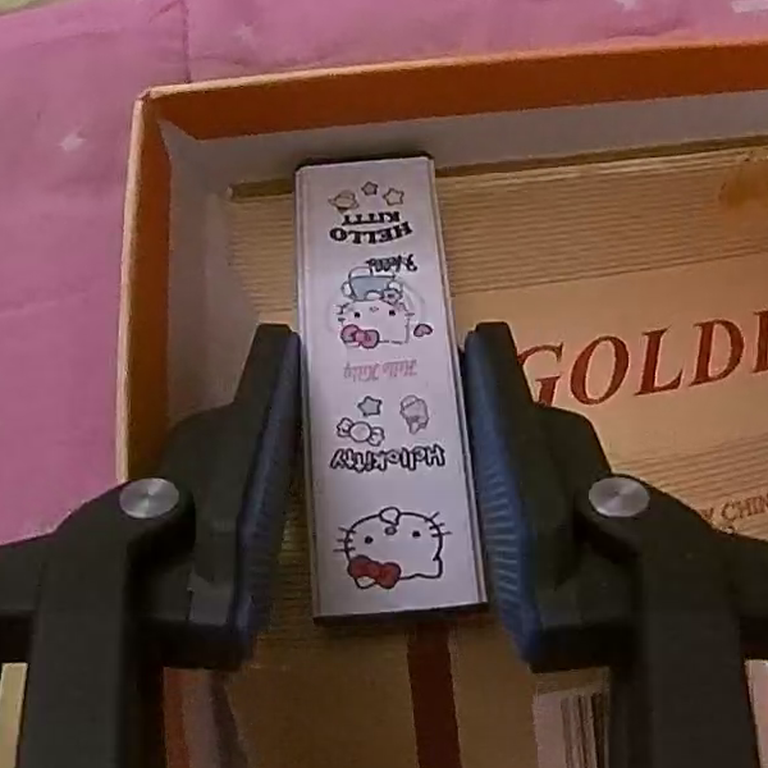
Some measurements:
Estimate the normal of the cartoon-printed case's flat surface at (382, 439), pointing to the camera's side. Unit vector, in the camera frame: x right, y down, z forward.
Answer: (-0.06, -0.28, -0.96)
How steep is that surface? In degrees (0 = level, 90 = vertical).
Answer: 3 deg
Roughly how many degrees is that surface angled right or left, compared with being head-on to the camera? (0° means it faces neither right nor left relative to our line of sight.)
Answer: left by 4 deg
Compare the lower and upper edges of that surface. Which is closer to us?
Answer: lower
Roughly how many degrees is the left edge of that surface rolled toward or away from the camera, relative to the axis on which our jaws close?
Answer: away by 4 deg
